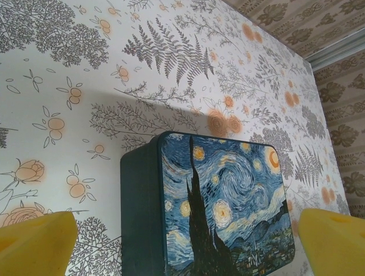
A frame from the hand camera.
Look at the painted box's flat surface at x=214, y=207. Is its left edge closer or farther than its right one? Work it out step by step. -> Normal (right, down, forward): (0.62, -0.25, -0.75)
Result: closer
